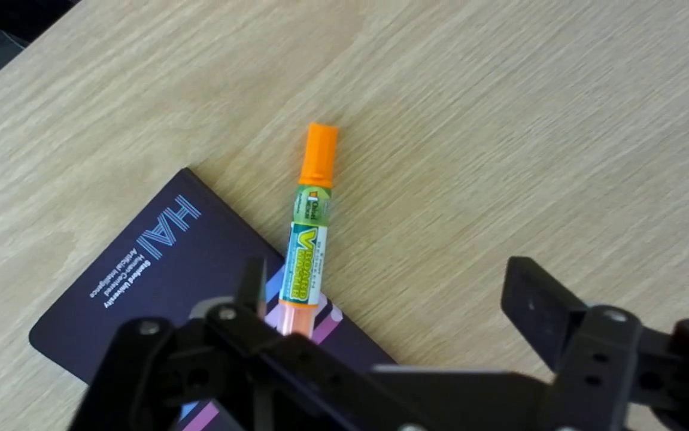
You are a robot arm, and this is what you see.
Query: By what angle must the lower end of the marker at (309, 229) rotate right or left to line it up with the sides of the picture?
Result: turn it right by 7 degrees
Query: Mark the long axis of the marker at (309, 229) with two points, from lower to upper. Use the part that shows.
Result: (295, 336) and (322, 124)
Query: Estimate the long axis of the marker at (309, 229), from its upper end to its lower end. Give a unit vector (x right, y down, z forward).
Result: (-0.12, 0.99, -0.03)
